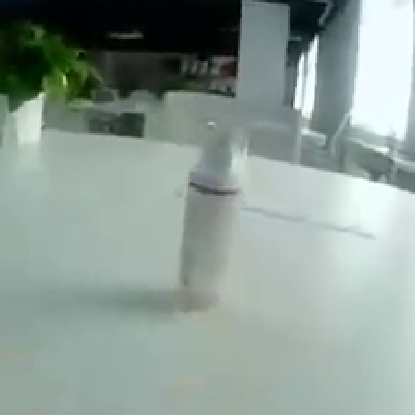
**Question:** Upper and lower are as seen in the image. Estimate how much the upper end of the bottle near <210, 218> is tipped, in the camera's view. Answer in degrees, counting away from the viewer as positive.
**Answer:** -14

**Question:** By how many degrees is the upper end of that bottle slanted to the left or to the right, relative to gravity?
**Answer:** 0 deg

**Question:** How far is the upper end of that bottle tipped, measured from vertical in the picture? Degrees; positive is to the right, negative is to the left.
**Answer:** 8

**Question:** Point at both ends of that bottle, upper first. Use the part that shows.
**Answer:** <222, 125> and <195, 310>

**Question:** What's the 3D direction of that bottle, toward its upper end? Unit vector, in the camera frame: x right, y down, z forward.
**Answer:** [0.14, -0.97, -0.20]

